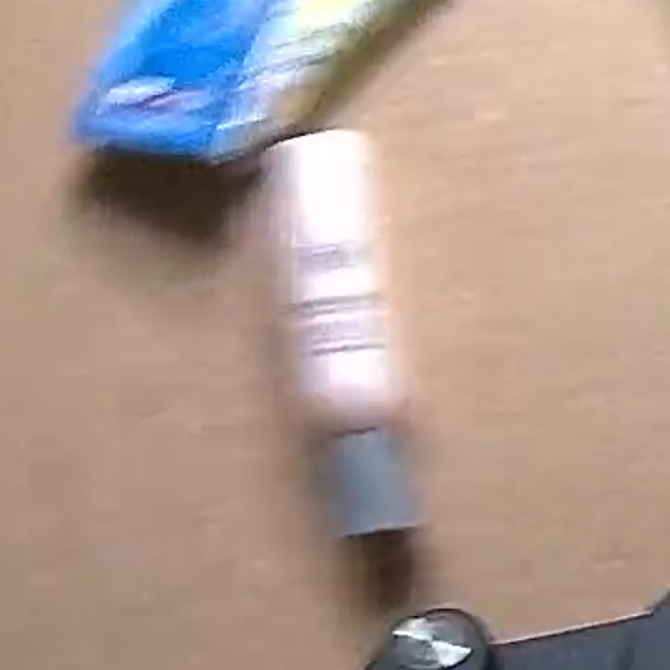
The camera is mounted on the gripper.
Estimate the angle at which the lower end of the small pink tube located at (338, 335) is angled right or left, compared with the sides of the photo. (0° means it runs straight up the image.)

9° right.

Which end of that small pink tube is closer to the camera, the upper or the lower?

The lower end.

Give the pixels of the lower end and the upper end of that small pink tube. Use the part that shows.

(380, 535) and (315, 132)

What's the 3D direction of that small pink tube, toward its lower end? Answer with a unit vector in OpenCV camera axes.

x=0.13, y=0.96, z=-0.26

